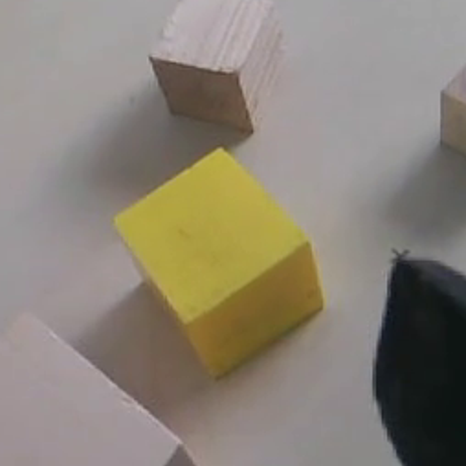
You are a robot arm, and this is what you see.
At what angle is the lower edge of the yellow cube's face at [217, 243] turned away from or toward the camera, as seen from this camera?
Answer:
toward by 29 deg
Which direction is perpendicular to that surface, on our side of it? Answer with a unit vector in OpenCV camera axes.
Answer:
[-0.18, -0.48, -0.86]
